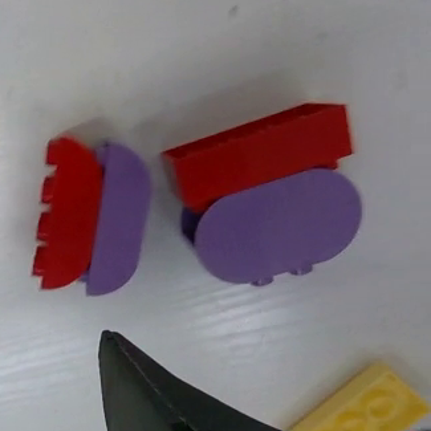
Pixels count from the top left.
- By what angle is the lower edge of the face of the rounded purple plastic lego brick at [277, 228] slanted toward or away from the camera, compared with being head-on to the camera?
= 14 degrees away
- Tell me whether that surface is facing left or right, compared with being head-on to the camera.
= Right
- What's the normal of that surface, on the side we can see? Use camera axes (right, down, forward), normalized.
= [0.24, 0.21, -0.95]
